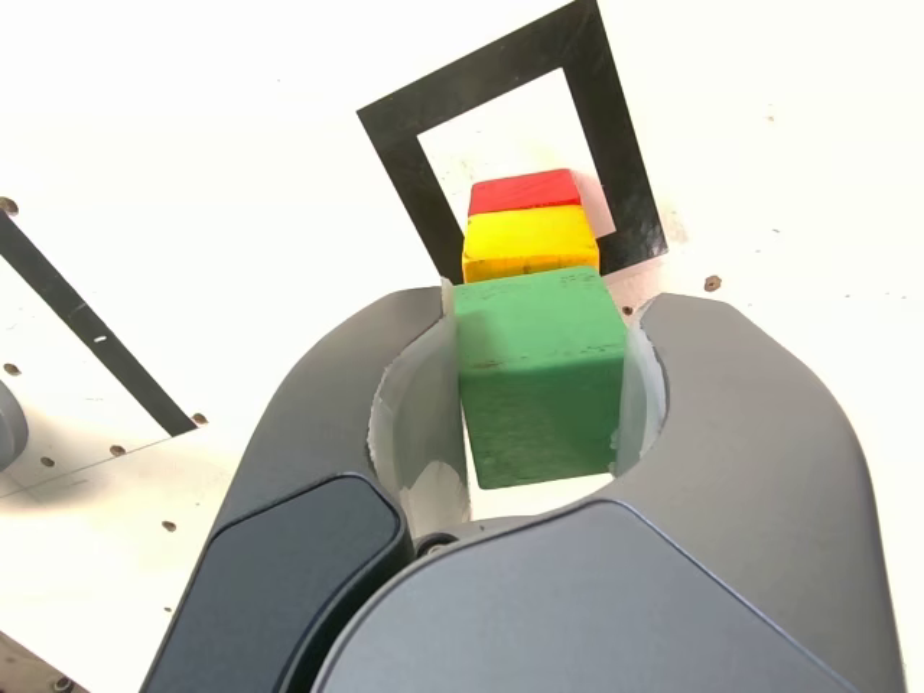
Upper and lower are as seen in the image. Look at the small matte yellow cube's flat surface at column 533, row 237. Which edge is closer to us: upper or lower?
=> Lower.
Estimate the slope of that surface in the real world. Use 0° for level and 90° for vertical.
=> 88 degrees.
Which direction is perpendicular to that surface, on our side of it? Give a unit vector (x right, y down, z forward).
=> (-0.16, -0.81, -0.56)
